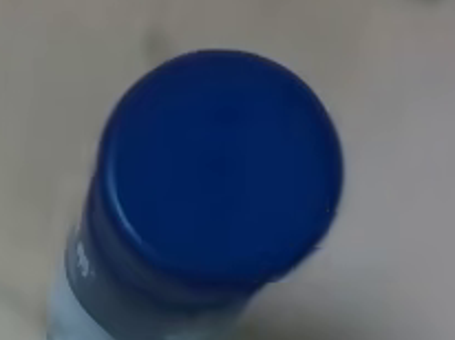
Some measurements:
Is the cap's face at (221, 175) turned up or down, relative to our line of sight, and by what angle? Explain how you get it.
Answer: Normal (right, down, forward): x=0.23, y=-0.29, z=-0.93
Result: Up by 17 deg.
